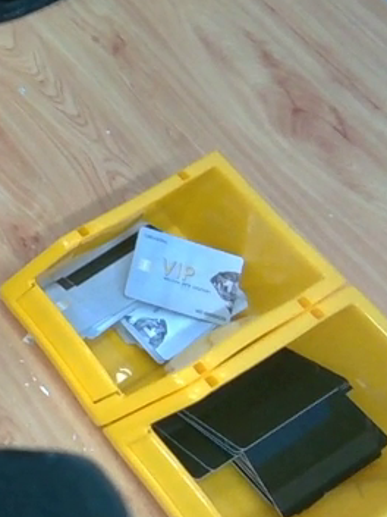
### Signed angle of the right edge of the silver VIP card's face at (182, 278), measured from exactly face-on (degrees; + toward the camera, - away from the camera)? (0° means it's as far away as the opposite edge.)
-39

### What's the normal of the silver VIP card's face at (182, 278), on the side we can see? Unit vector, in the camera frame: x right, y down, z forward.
(0.63, -0.04, -0.77)

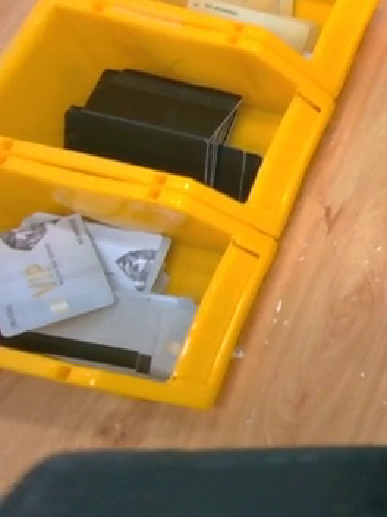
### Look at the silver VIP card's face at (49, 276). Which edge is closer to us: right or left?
Right

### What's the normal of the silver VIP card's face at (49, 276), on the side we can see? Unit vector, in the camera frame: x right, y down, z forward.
(-0.22, -0.64, -0.74)

